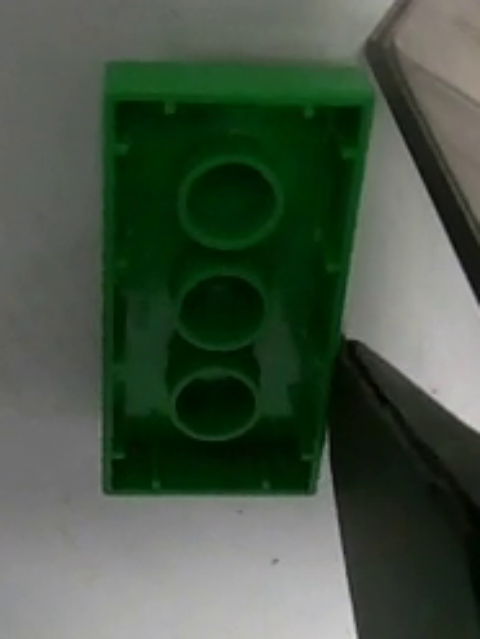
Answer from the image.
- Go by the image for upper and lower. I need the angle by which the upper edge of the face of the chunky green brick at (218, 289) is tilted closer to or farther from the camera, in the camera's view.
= 33 degrees closer
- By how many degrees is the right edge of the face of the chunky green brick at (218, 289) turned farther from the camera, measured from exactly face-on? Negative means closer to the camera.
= 1
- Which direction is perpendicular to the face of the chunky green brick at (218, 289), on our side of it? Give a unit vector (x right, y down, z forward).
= (0.04, 0.57, -0.82)
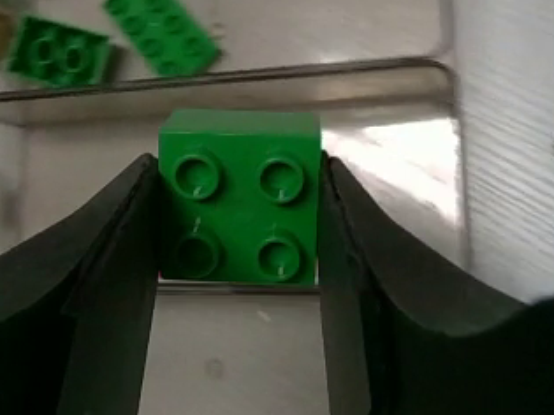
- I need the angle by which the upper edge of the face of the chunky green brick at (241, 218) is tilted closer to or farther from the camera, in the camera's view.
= 19 degrees closer
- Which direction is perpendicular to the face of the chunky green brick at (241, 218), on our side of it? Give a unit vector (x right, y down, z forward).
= (-0.01, 0.31, -0.95)
